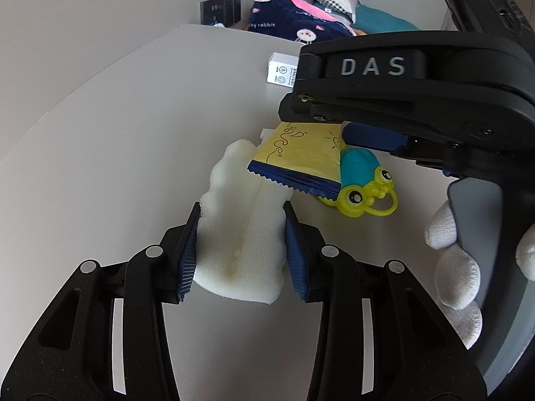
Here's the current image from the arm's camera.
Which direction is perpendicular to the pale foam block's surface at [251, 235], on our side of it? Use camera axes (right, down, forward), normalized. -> [0.13, -0.33, -0.93]
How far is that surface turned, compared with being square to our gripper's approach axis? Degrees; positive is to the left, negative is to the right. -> -2
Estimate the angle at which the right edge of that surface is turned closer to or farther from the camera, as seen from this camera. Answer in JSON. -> {"direction": "farther", "degrees": 4}
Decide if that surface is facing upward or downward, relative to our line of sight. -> Up.
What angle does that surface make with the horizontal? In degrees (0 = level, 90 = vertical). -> 10°.
